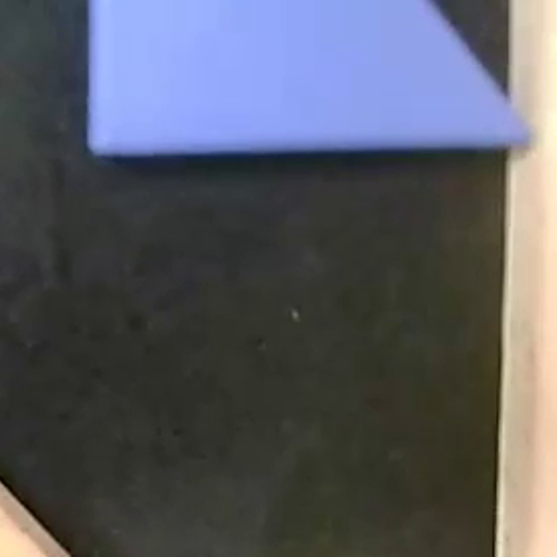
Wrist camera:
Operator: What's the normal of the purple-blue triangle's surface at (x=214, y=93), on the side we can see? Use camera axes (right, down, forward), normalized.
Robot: [0.31, 0.15, -0.94]
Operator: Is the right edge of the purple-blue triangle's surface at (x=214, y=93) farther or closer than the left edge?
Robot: farther
